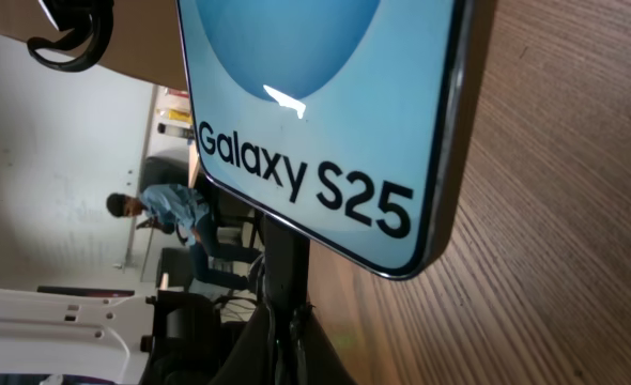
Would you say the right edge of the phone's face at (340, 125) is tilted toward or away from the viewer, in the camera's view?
Toward.
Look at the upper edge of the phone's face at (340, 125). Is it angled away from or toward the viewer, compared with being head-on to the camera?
Toward.
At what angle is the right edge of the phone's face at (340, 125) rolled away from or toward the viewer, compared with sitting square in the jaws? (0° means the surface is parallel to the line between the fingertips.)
47 degrees toward.
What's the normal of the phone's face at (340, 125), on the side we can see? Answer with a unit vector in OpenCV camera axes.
[-0.68, 0.30, -0.67]
